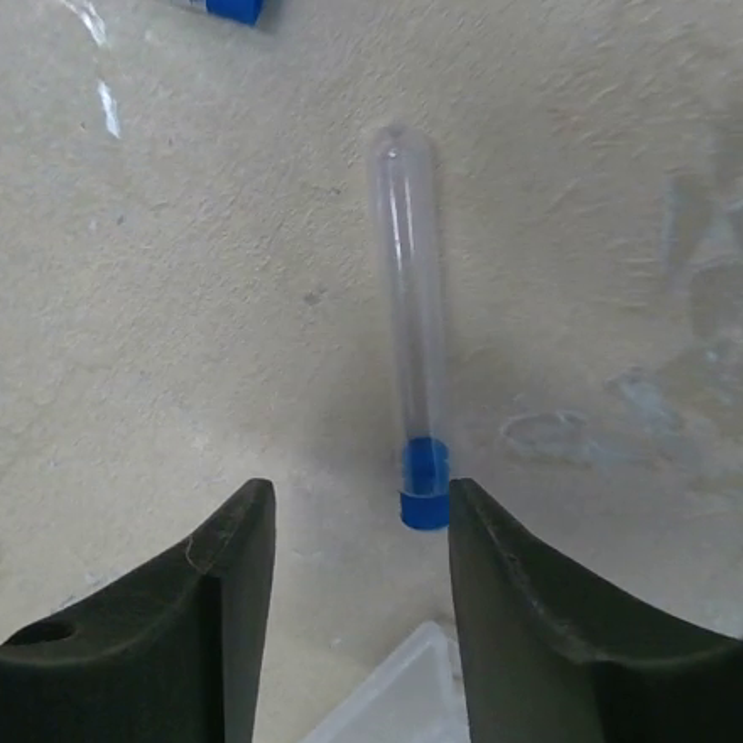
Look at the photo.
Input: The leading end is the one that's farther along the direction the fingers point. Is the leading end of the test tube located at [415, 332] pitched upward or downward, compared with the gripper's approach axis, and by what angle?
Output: up by 60°
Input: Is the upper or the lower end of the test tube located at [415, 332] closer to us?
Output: upper
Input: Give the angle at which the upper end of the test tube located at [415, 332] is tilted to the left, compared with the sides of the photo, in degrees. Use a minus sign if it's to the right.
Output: 5
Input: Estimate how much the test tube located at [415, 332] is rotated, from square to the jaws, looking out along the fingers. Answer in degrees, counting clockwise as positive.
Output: -7
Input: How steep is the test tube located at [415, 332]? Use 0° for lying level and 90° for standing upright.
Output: 1°
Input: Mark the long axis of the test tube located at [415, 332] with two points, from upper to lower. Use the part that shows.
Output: [399, 124] and [431, 529]
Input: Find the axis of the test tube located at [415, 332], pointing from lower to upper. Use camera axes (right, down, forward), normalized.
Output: (-0.10, -0.95, -0.31)
